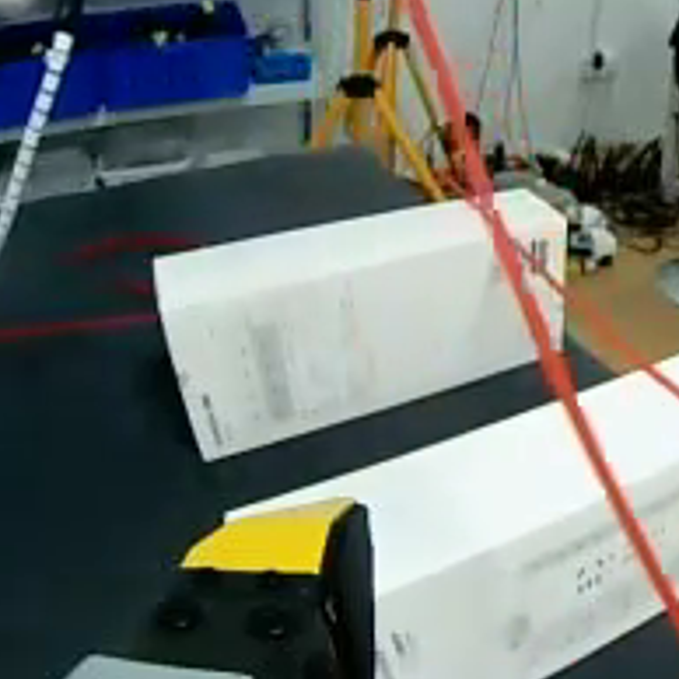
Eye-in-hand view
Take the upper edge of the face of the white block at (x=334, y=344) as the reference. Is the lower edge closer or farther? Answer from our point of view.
Farther
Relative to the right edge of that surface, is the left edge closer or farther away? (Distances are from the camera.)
Closer
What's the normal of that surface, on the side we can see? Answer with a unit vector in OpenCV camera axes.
[0.30, 0.49, -0.82]
